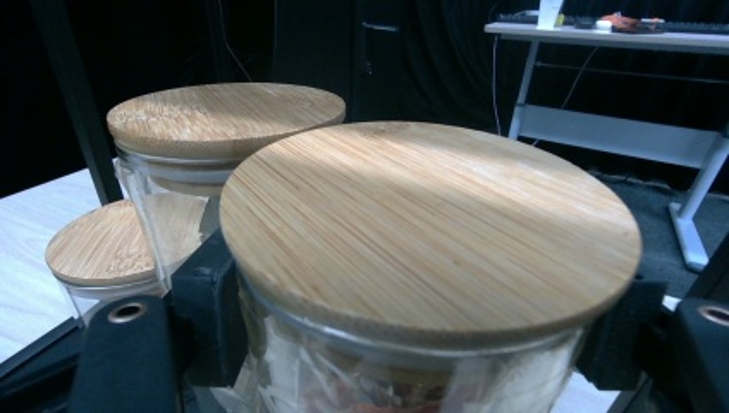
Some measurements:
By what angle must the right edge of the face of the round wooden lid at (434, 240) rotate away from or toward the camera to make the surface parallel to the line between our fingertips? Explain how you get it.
Normal (right, down, forward): [0.04, -0.83, -0.56]
Line between the fingertips: [1.00, 0.01, 0.01]
Result: turn it 2 degrees toward the camera
